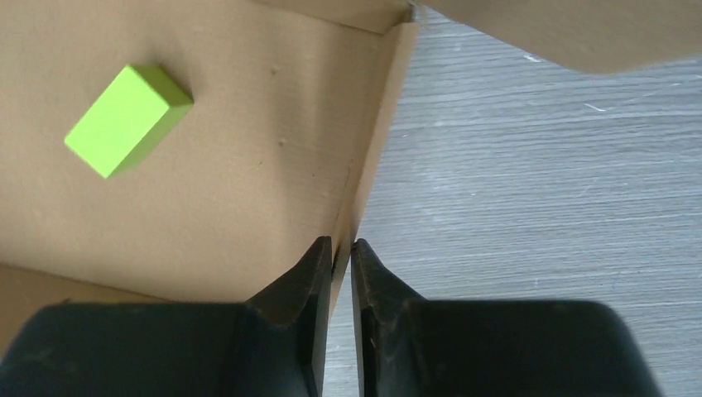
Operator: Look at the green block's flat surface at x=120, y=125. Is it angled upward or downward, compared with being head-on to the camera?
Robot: downward
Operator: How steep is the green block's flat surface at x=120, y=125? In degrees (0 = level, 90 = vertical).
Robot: 0°
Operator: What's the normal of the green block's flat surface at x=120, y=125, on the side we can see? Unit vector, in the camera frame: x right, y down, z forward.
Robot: [0.05, 0.35, -0.93]
